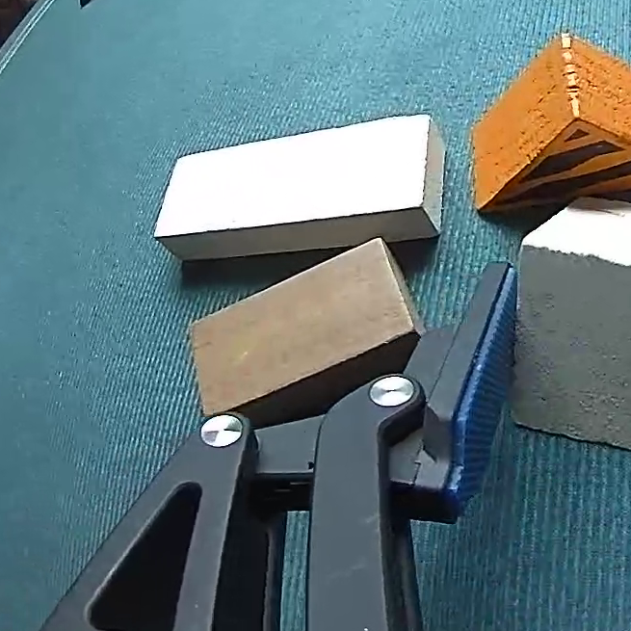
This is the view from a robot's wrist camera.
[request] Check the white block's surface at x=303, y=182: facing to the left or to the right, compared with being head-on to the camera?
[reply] to the left
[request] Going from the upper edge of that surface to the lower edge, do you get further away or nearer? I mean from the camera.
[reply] nearer
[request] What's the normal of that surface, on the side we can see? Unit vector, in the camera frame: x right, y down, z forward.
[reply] [-0.49, -0.36, -0.80]
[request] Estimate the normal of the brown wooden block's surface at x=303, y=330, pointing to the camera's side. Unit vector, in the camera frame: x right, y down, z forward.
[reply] [-0.47, -0.36, -0.80]
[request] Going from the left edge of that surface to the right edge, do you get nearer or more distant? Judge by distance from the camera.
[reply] nearer
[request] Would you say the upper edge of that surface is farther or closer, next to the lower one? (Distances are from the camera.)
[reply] farther
